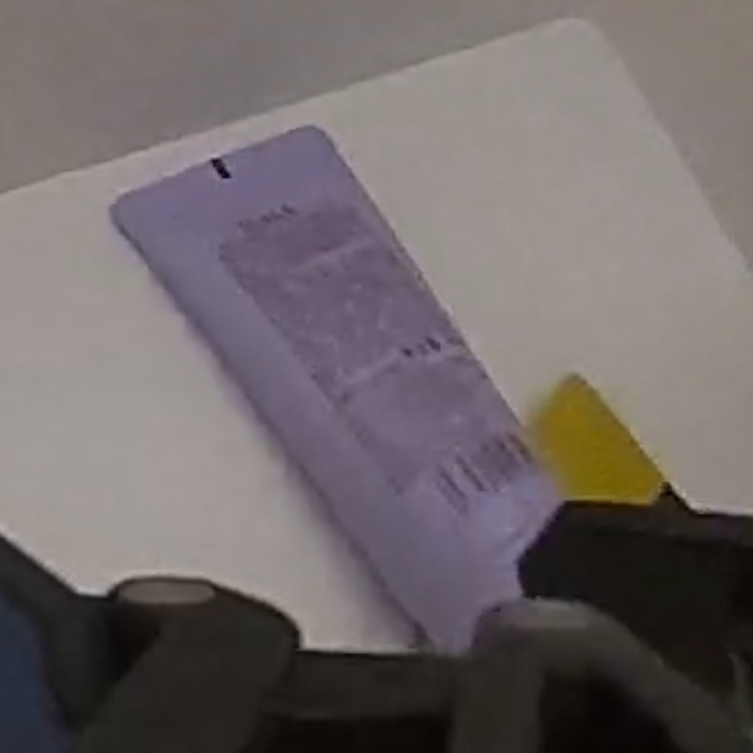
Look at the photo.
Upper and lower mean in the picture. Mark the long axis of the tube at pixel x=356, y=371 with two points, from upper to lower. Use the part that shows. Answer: x=194, y=137 and x=506, y=609
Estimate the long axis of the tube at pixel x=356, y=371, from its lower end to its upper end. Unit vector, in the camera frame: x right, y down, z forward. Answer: [-0.53, -0.74, 0.42]
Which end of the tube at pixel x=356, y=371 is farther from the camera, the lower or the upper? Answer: the upper end
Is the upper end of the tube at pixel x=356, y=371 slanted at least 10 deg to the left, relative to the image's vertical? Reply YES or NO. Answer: YES
